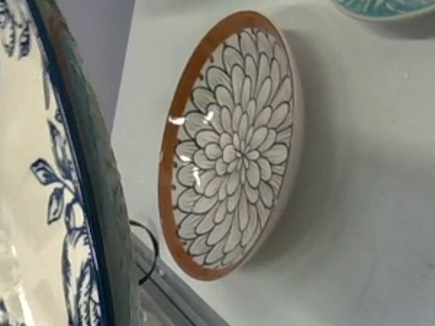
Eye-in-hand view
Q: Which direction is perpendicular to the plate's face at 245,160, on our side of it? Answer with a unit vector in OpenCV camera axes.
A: (-0.86, -0.15, -0.49)
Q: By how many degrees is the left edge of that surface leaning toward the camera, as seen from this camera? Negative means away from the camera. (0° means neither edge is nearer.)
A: -57
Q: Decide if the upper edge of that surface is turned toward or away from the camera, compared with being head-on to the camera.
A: Away from the camera.
